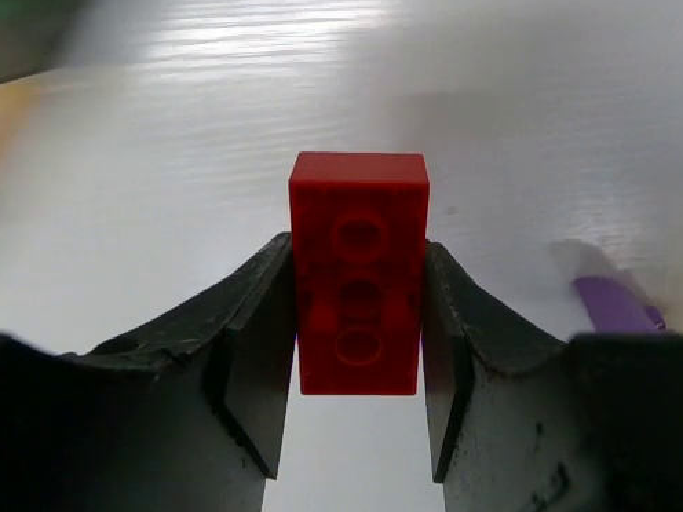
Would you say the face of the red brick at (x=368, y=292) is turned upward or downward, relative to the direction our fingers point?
upward

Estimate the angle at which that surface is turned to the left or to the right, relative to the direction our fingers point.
to the left by 2°

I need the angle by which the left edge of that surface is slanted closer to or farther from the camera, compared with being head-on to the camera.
farther from the camera by 4°

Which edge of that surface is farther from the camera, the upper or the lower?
the lower edge

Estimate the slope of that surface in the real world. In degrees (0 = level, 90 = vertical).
2°

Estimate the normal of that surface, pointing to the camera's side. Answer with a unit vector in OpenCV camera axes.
[-0.11, 0.46, -0.88]

